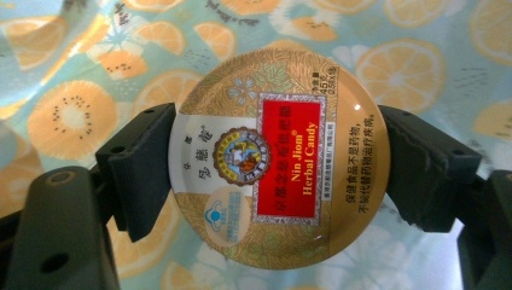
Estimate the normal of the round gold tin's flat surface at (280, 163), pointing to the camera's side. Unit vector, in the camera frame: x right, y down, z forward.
[-0.01, -0.02, -1.00]
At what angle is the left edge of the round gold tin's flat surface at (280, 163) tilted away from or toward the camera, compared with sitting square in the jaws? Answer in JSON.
{"direction": "none", "degrees": 0}
